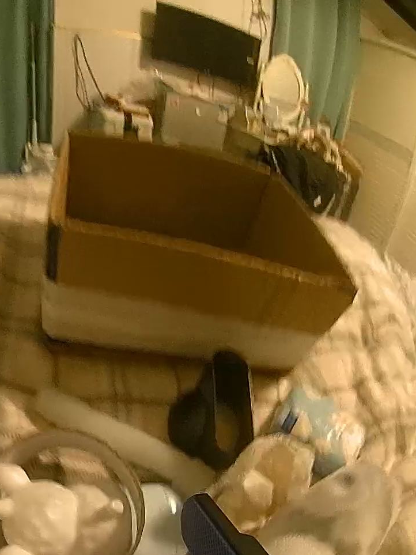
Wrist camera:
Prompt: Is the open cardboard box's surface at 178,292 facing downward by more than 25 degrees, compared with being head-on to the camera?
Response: Yes

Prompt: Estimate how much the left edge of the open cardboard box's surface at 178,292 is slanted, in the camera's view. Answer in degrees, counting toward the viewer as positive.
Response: 11

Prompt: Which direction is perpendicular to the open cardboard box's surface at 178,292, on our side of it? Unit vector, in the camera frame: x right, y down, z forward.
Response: [0.22, 0.60, -0.77]

